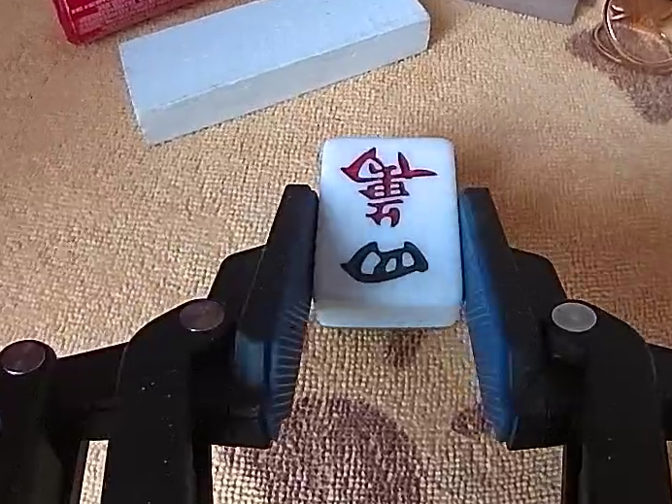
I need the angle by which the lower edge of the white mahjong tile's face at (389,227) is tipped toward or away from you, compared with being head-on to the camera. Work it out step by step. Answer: Normal (right, down, forward): x=-0.04, y=-0.41, z=-0.91
Result: 26 deg toward me
